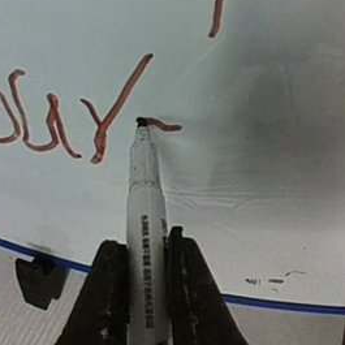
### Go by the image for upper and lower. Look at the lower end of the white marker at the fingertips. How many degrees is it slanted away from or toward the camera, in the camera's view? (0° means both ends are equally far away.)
toward the camera by 46°

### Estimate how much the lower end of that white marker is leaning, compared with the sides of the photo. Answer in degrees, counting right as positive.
3

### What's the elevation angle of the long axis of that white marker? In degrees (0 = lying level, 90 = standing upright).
34°

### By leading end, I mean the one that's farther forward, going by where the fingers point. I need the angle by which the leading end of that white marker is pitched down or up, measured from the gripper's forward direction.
down by 4°

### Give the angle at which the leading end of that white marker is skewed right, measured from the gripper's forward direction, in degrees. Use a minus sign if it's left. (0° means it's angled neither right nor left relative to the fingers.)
-2

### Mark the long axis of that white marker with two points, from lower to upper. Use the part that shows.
(151, 344) and (141, 120)

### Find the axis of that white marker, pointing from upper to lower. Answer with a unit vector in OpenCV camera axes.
x=0.08, y=0.64, z=-0.76

